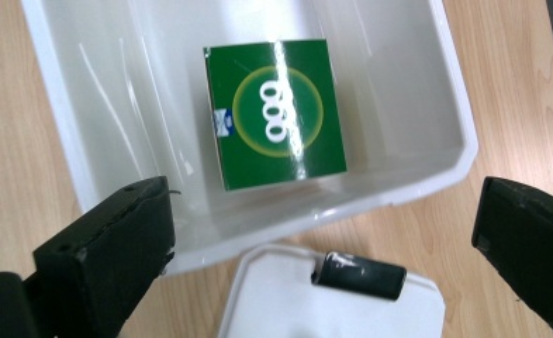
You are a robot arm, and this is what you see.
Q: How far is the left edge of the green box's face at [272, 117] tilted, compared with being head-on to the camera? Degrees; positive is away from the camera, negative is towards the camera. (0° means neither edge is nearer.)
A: -4
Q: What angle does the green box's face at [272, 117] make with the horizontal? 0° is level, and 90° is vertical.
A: 1 degree
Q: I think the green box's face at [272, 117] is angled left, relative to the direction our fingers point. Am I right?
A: no
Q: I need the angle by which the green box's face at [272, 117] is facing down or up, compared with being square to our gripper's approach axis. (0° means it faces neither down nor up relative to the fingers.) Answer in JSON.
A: {"direction": "up", "degrees": 20}
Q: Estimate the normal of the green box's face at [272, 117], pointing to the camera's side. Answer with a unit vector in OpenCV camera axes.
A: x=0.09, y=-0.03, z=-1.00
